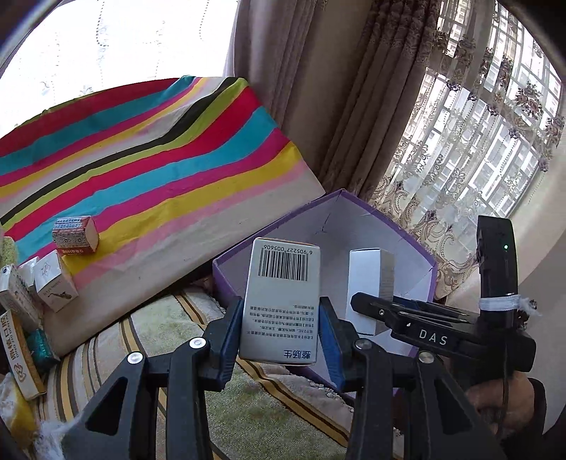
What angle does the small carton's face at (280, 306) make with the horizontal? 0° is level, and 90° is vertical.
20°
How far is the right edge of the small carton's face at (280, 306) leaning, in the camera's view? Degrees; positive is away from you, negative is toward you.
5
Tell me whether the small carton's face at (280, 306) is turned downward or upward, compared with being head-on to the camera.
upward
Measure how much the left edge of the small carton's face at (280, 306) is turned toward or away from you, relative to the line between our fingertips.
4° toward me
